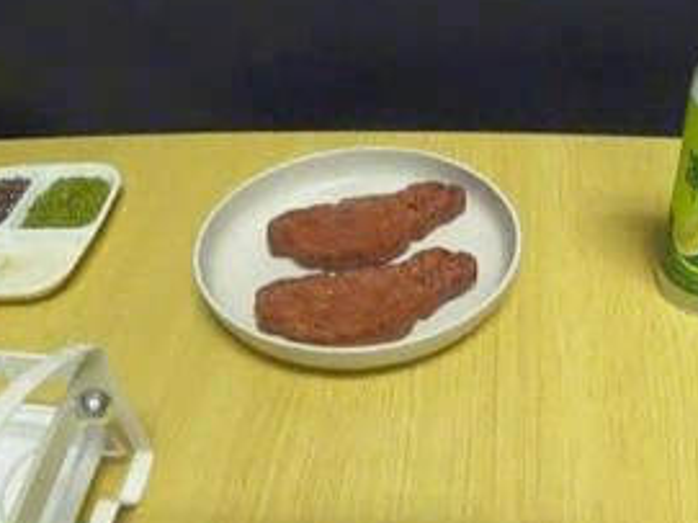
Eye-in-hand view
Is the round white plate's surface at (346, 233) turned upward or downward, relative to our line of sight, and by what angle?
upward by 49°
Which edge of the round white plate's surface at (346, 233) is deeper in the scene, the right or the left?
the left edge
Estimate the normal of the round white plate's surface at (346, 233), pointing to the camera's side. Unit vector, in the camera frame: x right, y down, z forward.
[-0.16, -0.72, -0.68]
